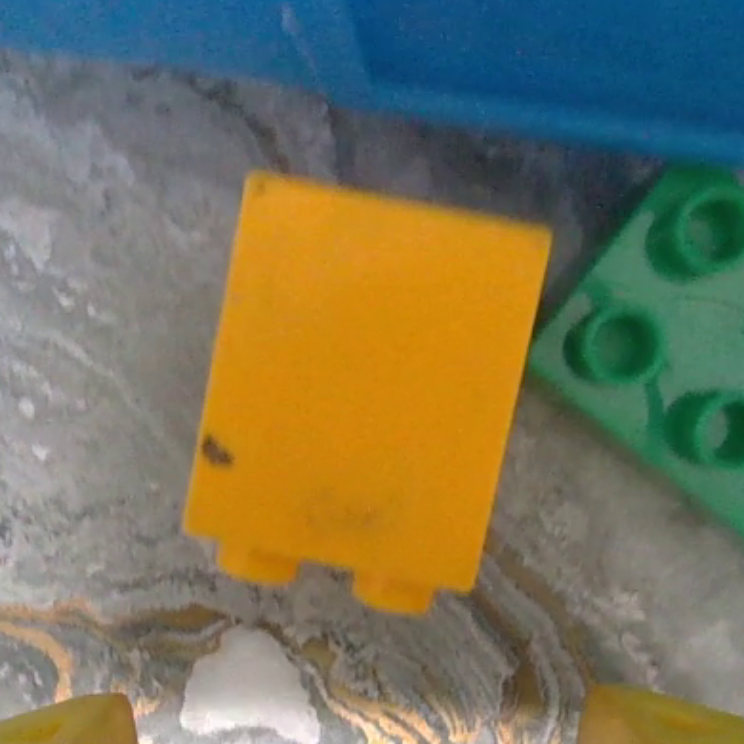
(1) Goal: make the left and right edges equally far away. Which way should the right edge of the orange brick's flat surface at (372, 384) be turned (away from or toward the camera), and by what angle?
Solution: turn it 2° away from the camera
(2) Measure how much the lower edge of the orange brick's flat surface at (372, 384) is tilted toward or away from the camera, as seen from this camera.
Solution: 1° away
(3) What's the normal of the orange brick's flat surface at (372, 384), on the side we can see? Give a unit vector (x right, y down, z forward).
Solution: [-0.04, 0.01, -1.00]
